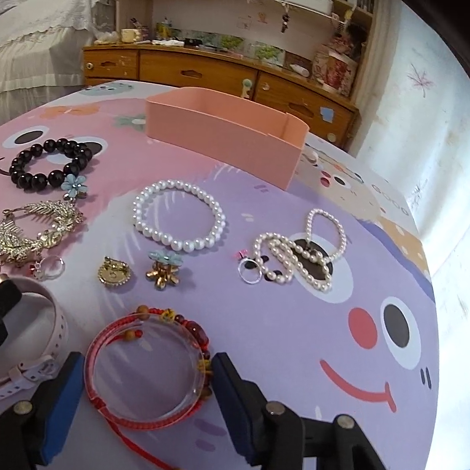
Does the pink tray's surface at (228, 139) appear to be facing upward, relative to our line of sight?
No
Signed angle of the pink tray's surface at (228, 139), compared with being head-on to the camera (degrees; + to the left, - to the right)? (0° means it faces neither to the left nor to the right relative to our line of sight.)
22
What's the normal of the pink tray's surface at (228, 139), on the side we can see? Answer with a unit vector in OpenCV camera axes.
[-0.37, 0.57, -0.73]
